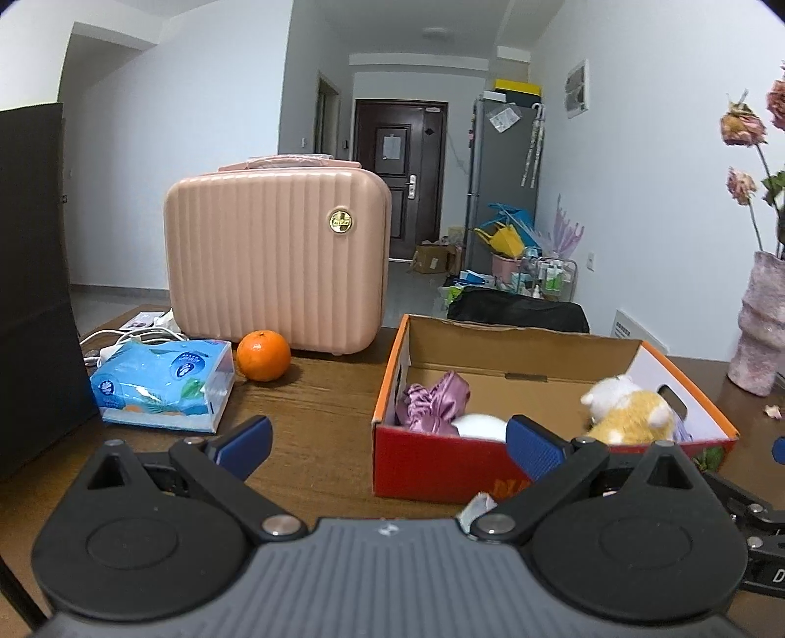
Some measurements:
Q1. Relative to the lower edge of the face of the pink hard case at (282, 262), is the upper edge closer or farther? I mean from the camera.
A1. Closer

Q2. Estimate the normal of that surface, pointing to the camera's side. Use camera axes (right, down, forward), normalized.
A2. [-0.07, 0.34, -0.94]

